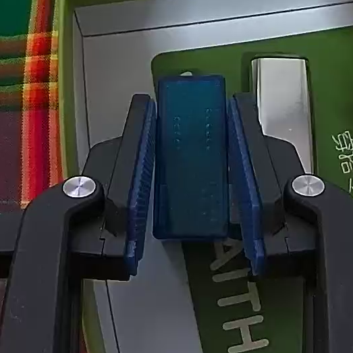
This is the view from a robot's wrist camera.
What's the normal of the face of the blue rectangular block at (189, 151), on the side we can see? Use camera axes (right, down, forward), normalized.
[-0.05, -0.22, -0.97]
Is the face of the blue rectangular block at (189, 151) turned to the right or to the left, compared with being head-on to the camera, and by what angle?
left by 1°
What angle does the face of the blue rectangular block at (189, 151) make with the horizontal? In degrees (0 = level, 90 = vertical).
4°
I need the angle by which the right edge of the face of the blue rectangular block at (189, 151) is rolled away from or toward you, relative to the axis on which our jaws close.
toward by 2°
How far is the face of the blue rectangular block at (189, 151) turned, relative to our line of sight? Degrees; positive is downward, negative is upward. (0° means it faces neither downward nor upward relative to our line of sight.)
-16
